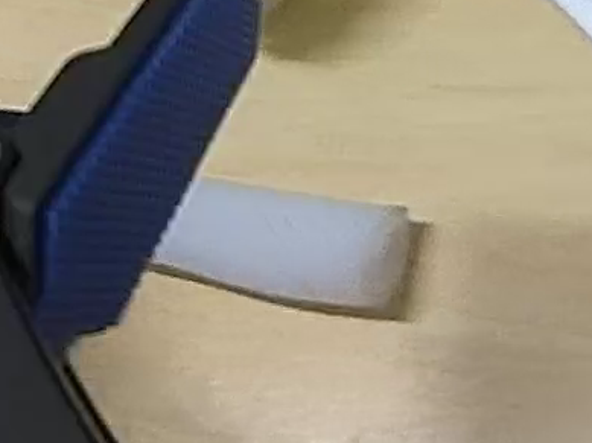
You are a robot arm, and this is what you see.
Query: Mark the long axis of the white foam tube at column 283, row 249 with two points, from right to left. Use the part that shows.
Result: column 409, row 275 and column 158, row 216
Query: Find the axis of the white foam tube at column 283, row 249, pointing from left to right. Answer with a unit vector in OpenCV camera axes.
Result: (0.82, 0.14, -0.55)
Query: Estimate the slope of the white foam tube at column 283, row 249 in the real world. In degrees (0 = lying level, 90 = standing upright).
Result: 2°
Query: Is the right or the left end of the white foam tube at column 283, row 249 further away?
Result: the left end
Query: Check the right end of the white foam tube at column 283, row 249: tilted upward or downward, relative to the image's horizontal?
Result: downward
